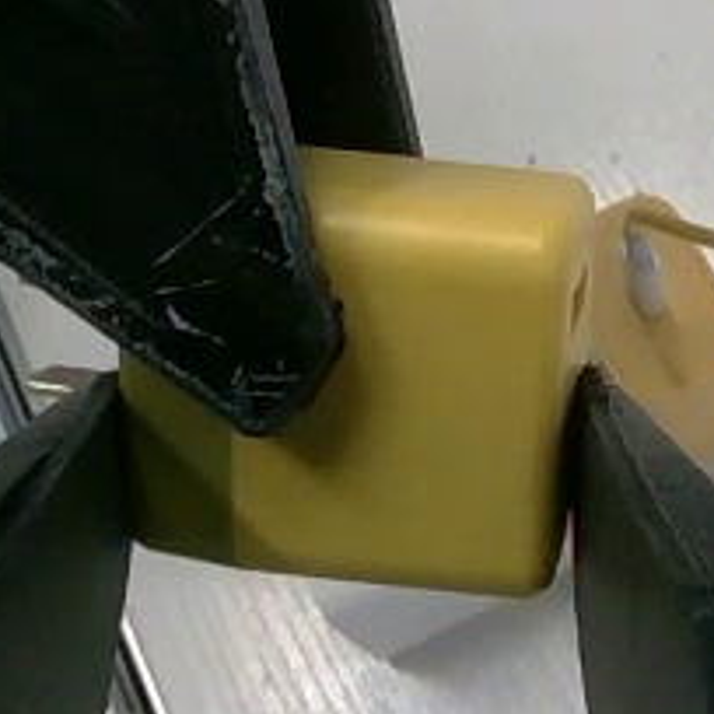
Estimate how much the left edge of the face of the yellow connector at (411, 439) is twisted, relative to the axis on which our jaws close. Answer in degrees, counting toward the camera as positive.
-7
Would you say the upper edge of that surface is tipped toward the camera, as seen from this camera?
yes
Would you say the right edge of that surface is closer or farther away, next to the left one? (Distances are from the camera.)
closer
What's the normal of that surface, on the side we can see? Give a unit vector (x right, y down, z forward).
(-0.16, 0.39, -0.91)
